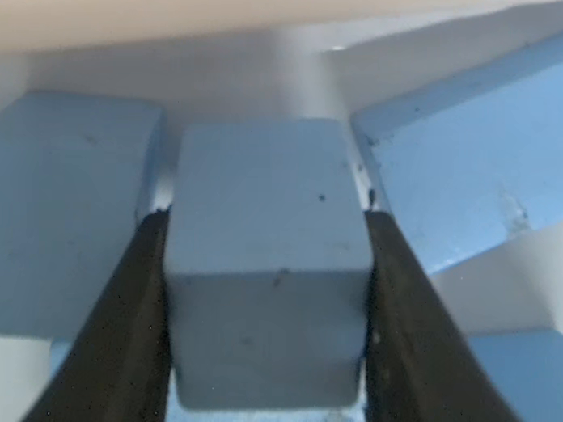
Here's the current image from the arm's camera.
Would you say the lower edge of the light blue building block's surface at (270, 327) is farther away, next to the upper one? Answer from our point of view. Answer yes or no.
yes
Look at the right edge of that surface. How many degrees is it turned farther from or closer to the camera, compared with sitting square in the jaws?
1° farther
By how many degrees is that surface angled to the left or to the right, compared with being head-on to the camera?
2° right
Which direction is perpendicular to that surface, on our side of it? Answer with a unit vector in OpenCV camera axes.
[0.04, 0.64, -0.77]
